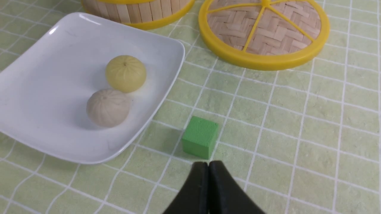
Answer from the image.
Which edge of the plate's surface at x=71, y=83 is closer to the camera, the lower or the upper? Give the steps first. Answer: Normal (right, down, forward): [-0.02, -0.58, -0.81]
Result: Lower.
